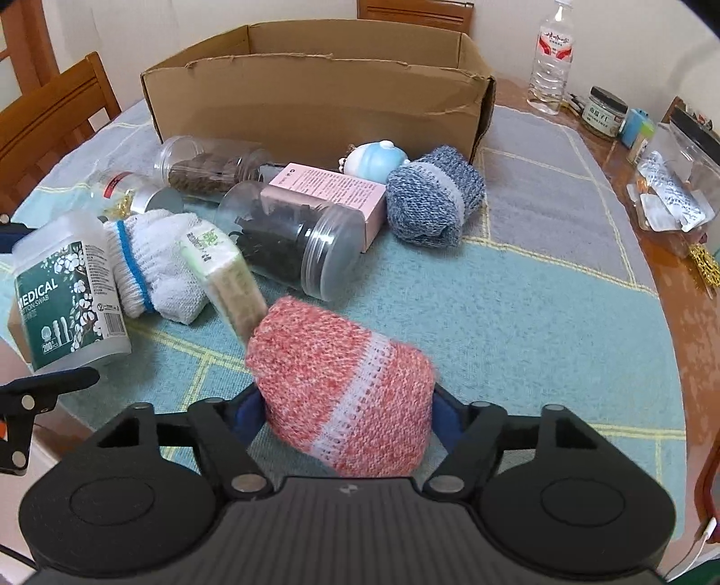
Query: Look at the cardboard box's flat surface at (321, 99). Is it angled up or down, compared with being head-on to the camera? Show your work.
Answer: Normal (right, down, forward): x=-0.20, y=0.81, z=-0.55
Result: down
